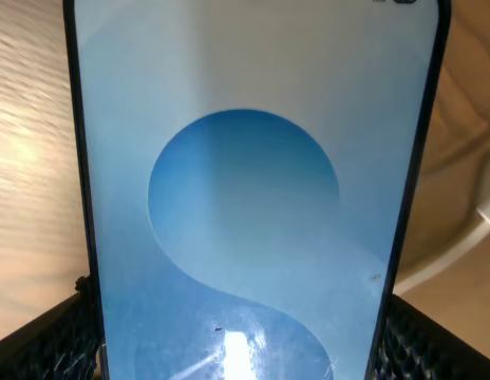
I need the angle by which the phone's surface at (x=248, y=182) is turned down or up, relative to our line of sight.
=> 16° down
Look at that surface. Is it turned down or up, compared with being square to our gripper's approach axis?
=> Up
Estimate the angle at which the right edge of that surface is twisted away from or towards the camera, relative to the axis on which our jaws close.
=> 2° towards the camera
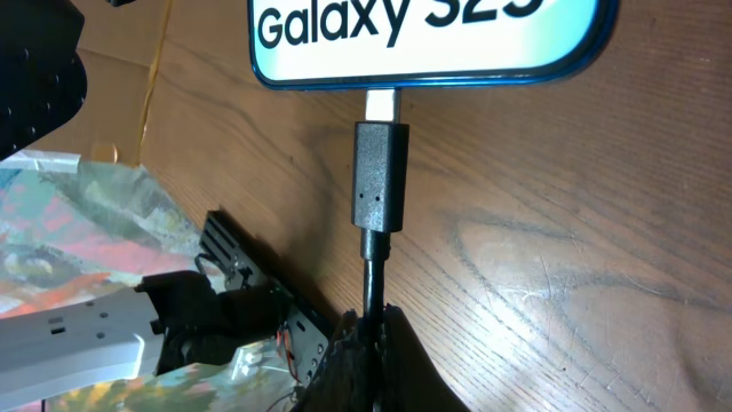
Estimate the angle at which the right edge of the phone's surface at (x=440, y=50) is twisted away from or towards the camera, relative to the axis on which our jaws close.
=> 28° towards the camera
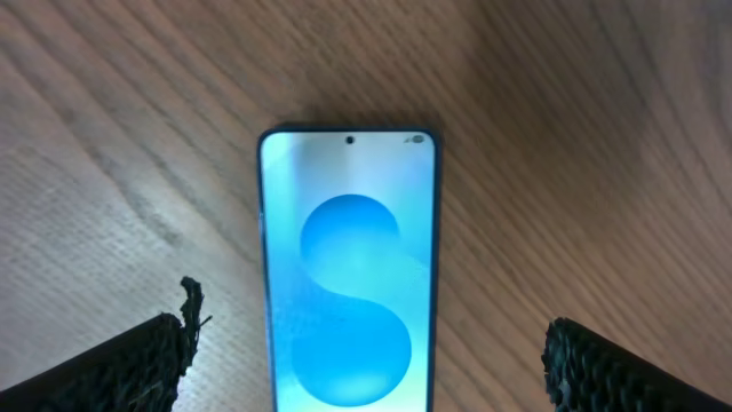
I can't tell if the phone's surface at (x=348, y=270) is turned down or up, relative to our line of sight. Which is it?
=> Down
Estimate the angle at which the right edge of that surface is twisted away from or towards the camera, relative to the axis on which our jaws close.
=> 7° away from the camera
